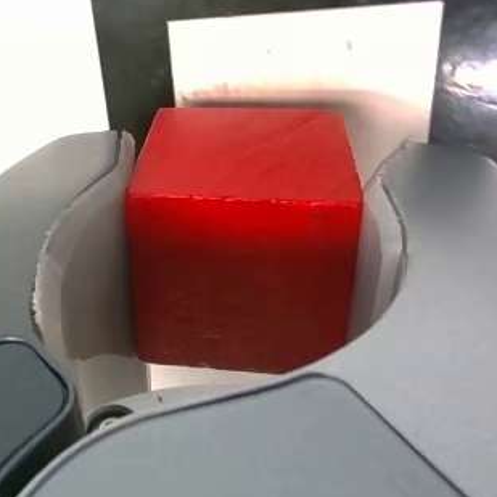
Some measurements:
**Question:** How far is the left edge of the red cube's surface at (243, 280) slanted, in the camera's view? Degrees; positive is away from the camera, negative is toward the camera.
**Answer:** 2

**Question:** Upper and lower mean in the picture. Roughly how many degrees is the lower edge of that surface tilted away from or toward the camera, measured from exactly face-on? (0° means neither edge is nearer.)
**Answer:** 31° away

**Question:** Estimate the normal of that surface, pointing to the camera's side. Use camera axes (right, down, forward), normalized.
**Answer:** [-0.02, 0.48, -0.88]

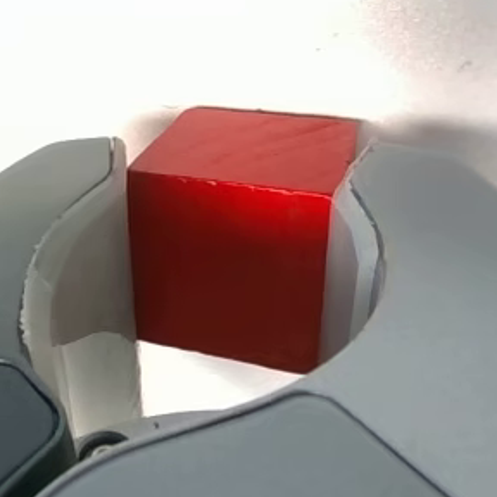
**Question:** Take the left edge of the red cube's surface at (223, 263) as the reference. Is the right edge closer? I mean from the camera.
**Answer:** Yes

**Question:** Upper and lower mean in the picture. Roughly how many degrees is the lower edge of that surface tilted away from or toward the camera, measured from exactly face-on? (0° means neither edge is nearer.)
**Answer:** 22° away

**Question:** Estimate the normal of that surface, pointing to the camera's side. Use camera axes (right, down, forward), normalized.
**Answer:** [-0.21, 0.34, -0.92]

